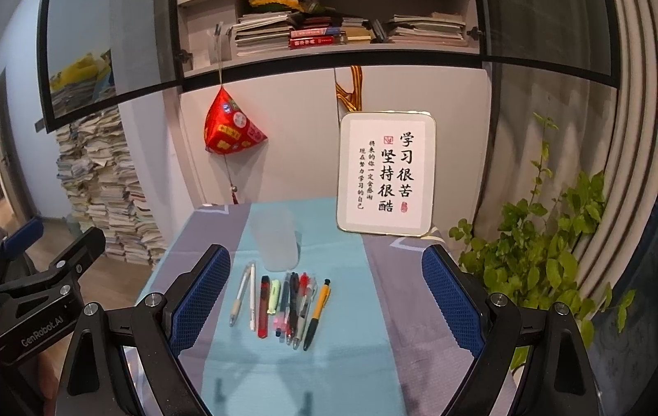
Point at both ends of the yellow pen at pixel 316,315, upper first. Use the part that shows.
329,279 and 304,350

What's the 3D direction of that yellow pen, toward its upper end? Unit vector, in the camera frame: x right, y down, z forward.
(0.25, -0.56, 0.79)

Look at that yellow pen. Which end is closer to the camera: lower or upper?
Lower.

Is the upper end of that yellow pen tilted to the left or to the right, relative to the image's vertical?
Right.

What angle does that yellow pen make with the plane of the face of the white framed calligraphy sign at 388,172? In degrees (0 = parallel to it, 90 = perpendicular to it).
63 degrees.

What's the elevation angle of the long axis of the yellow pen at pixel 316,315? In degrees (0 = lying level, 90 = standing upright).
2 degrees.

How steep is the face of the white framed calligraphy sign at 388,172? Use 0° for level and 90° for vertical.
65 degrees.

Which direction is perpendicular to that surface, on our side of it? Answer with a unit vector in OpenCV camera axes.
(-0.29, 0.13, -0.95)

